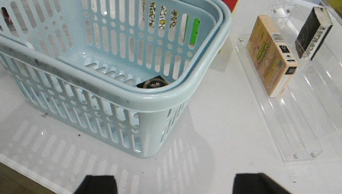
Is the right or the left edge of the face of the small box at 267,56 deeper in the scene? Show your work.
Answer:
Normal (right, down, forward): x=-0.98, y=0.04, z=-0.17
Result: The left edge.
